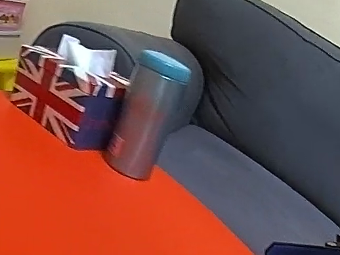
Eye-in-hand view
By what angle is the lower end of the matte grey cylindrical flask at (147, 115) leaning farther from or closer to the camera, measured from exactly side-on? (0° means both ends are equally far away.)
14° farther from the camera.
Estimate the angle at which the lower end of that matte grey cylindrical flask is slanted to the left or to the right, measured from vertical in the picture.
20° to the left.
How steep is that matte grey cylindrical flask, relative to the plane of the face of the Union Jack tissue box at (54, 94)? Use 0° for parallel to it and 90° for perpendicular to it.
1°.
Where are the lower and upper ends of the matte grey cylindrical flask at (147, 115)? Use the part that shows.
(124, 174) and (167, 55)
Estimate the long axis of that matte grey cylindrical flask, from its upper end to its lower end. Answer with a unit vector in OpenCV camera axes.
(-0.39, 0.89, 0.23)
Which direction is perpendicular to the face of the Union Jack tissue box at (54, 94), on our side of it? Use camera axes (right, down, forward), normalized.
(-0.58, -0.03, -0.81)
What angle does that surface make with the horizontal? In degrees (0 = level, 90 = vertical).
89°.
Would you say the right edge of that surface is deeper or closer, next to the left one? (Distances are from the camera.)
Closer.
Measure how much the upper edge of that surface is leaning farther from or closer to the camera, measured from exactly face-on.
2° farther from the camera.
